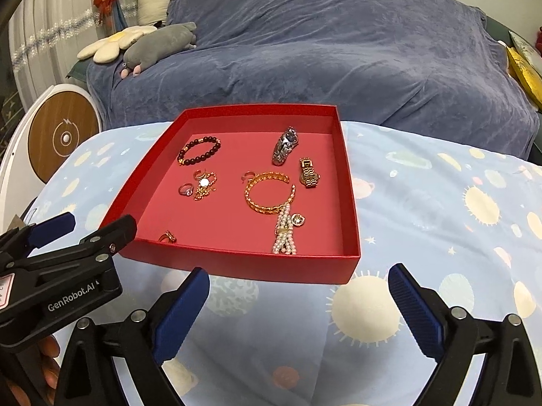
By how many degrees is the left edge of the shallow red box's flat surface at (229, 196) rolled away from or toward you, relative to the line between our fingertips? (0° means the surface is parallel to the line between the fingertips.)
Away by 1°

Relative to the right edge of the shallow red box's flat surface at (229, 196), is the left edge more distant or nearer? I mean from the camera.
More distant

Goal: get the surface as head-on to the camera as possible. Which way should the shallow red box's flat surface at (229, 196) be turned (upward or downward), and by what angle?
Turn it down by 44°

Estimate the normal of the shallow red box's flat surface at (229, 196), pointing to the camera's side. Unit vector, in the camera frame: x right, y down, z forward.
x=-0.09, y=-0.65, z=-0.75

